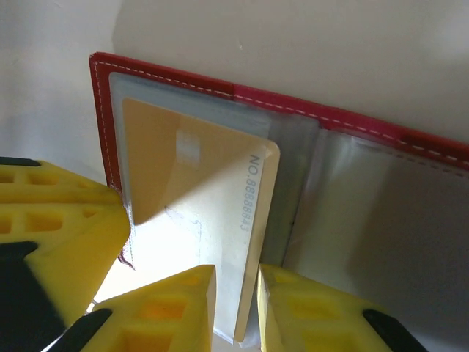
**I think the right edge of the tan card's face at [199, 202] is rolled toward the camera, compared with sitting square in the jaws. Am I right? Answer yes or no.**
Yes.

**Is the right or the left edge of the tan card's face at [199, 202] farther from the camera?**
The left edge.

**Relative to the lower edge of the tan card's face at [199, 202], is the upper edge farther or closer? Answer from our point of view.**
Closer.

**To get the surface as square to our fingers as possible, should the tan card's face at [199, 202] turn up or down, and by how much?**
Turn it 1° up.

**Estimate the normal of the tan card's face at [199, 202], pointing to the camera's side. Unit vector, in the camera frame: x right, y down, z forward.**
(-0.52, 0.39, -0.76)

